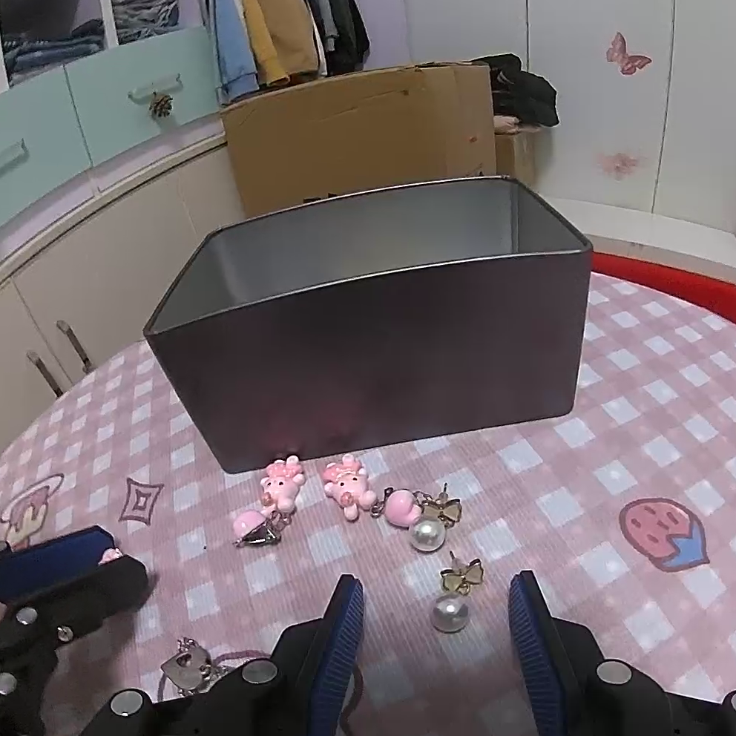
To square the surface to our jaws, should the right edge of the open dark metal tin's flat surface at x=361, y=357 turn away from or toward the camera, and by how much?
Turn it 9 degrees toward the camera.
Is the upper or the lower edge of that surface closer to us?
Upper.
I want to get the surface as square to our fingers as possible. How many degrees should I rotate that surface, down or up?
Turn it 35 degrees up.
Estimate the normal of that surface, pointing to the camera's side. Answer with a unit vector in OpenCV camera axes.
[0.04, 0.59, -0.80]
